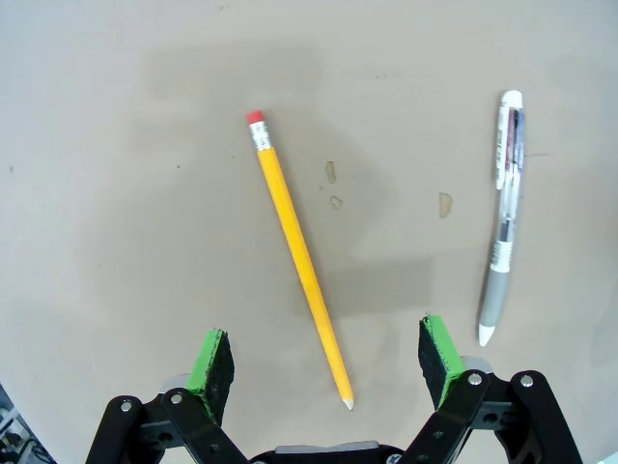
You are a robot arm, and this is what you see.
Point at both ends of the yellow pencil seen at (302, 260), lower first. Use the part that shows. (353, 408) and (253, 111)
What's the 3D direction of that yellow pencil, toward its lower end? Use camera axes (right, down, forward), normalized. x=0.29, y=0.90, z=0.31
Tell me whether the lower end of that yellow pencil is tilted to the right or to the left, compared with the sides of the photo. right
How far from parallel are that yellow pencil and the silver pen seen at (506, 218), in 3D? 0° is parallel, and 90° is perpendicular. 14 degrees
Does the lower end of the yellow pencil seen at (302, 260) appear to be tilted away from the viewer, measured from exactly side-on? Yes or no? yes
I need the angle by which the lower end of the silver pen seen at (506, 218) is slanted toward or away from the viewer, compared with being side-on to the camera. away by 16 degrees
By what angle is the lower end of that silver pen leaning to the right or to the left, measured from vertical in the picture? left by 6 degrees
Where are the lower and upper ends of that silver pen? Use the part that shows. (485, 346) and (510, 89)
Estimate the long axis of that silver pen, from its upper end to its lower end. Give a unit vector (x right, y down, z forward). x=0.05, y=0.95, z=0.30
